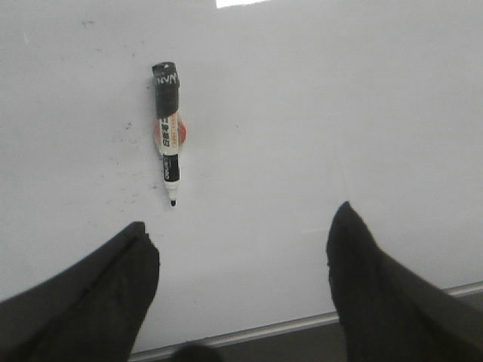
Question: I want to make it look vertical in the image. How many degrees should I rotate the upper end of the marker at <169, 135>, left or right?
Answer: turn it 3° right

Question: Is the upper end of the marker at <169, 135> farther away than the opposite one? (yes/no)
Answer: no

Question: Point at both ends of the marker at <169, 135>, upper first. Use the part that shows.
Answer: <164, 62> and <173, 205>

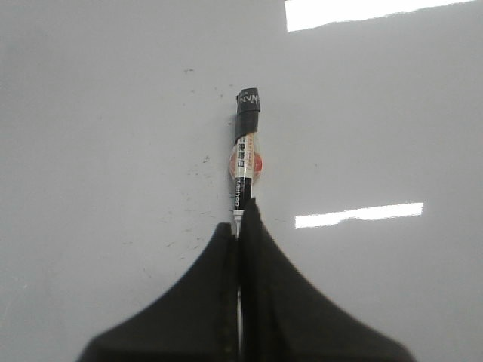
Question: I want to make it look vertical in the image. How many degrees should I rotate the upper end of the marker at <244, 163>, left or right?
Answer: turn it 4° left

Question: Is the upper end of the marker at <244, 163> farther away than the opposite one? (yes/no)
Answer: yes

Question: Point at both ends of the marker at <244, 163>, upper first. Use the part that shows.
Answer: <249, 88> and <238, 238>

